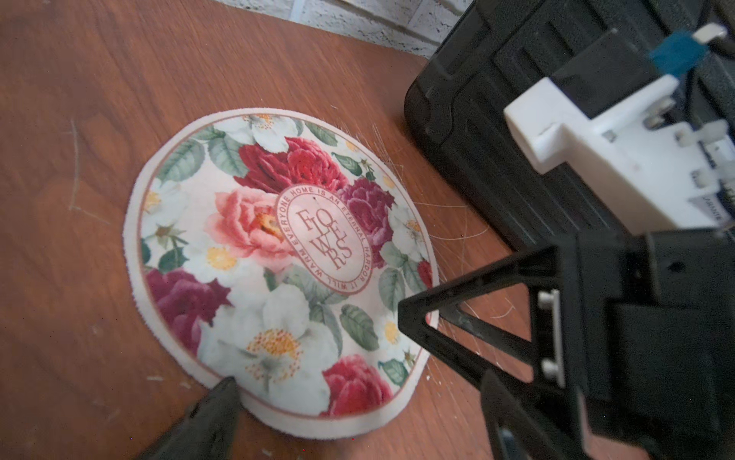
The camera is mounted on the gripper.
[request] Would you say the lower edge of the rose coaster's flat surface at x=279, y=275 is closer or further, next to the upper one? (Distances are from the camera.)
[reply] Closer.
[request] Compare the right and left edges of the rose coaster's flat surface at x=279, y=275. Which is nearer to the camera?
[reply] Left.
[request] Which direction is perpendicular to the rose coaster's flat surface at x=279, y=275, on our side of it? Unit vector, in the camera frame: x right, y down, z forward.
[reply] x=0.55, y=-0.45, z=-0.71
